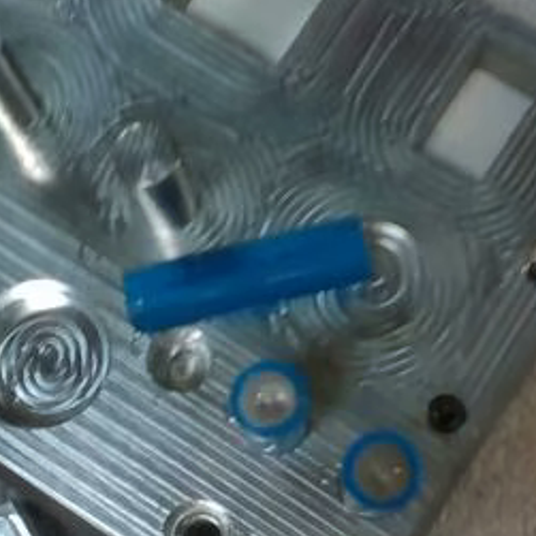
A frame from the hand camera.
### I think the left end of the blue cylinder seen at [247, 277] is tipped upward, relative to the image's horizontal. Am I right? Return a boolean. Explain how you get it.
Ends: left [126, 305]; right [368, 248]
Result: false

